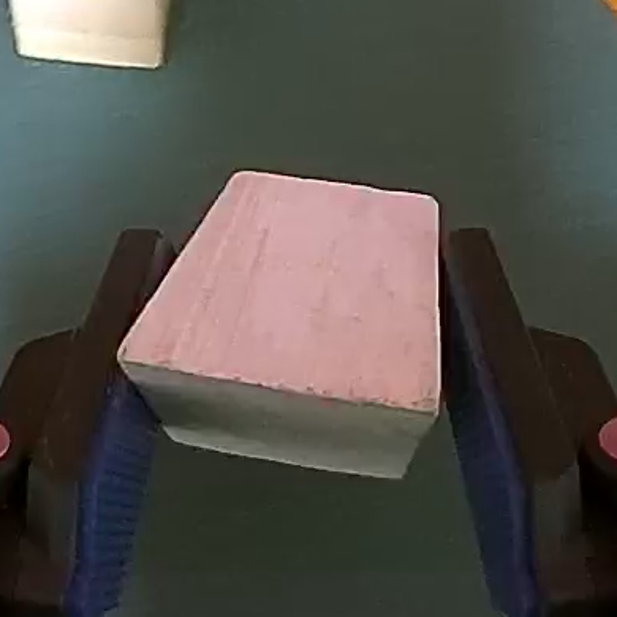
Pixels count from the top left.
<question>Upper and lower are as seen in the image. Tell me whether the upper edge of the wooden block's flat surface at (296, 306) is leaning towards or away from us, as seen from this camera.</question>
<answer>Away</answer>
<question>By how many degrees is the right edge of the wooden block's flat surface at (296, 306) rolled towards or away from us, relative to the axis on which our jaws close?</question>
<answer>Away by 2 degrees</answer>
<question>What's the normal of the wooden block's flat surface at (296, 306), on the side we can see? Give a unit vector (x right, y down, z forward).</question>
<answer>x=0.05, y=-0.79, z=-0.61</answer>
